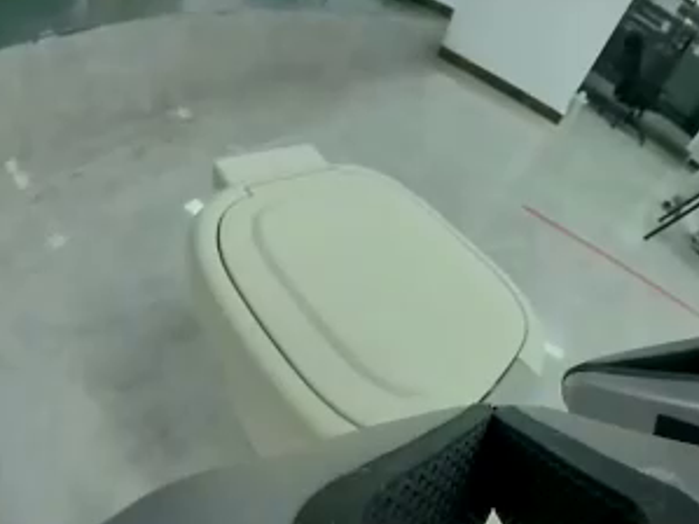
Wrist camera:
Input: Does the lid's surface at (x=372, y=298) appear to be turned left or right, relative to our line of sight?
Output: right
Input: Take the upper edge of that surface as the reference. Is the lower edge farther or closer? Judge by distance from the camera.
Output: closer
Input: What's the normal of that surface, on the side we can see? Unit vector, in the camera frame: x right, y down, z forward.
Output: x=0.22, y=-0.68, z=-0.70
